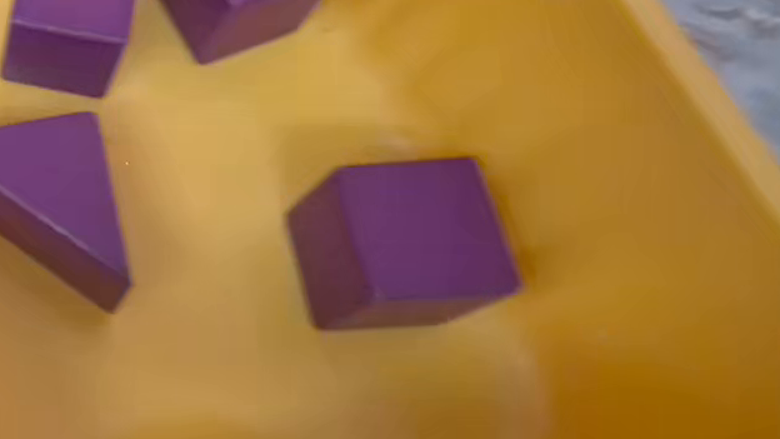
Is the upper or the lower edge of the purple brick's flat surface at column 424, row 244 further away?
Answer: The upper edge.
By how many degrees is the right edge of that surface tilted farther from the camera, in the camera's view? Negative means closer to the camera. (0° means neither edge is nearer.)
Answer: 26
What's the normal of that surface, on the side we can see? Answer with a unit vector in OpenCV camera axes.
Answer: (0.39, -0.32, -0.86)
